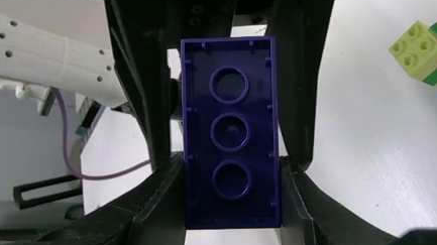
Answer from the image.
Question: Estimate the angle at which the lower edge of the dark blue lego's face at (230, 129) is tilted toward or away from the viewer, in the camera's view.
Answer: 2 degrees toward

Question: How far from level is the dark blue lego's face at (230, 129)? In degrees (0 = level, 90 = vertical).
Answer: 50 degrees

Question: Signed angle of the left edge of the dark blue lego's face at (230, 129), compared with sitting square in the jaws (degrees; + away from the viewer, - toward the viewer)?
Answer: 1

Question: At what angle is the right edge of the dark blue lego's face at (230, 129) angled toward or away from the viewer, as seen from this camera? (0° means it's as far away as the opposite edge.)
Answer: 4 degrees toward

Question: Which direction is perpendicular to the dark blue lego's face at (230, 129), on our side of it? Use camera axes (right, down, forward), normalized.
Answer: x=-0.11, y=-0.06, z=-0.99

